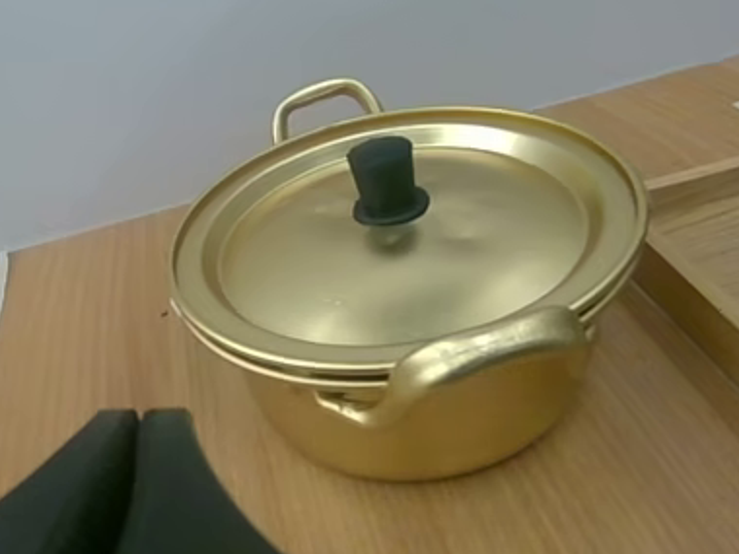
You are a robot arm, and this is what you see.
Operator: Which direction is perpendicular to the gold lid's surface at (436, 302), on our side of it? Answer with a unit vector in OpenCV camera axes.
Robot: (-0.13, -0.81, -0.57)
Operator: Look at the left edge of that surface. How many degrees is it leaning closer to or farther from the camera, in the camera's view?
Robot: Farther from the camera by 7°
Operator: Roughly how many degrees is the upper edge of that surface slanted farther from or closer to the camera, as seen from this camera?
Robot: Farther from the camera by 53°
